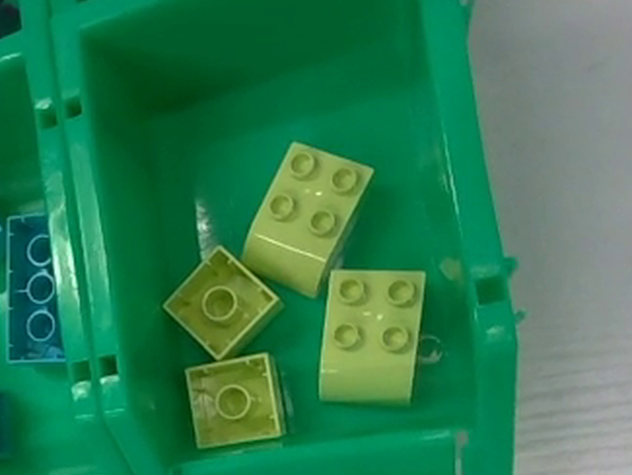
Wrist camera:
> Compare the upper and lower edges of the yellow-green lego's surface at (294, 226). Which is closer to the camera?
Lower.
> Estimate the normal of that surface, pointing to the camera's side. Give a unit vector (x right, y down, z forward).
[-0.10, -0.28, -0.96]
